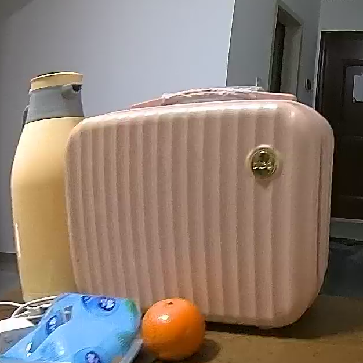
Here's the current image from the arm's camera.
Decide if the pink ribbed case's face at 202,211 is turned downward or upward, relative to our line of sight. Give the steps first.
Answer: Normal (right, down, forward): [-0.46, 0.10, -0.88]
Result: Down
